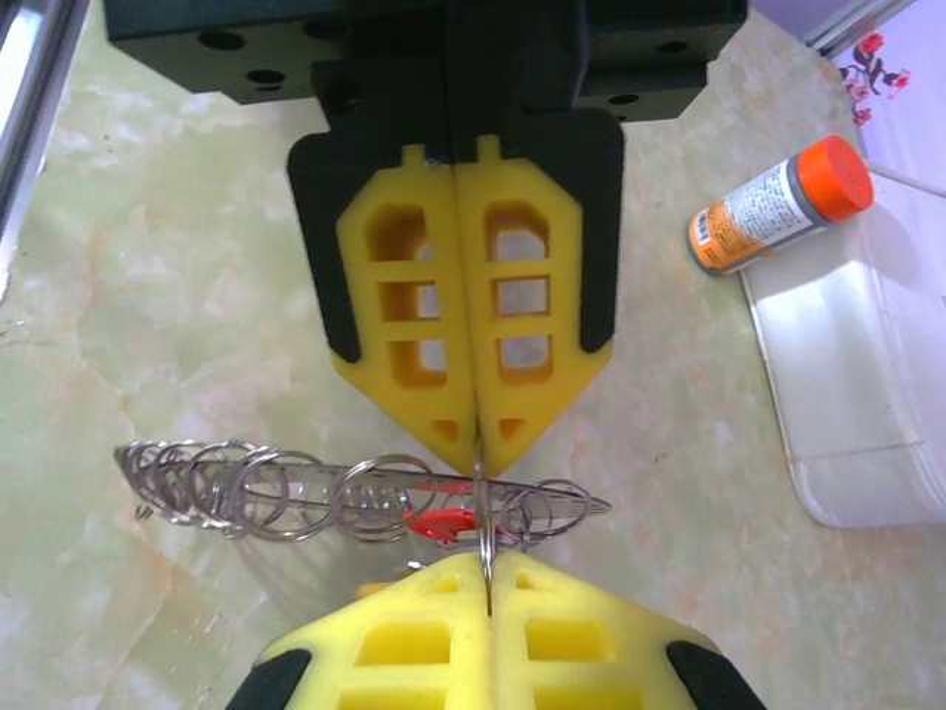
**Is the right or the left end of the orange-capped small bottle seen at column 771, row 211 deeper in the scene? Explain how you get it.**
Ends: right column 863, row 161; left column 691, row 254
Axis, left to right (right, down, forward): x=0.49, y=-0.29, z=-0.82
Result: left

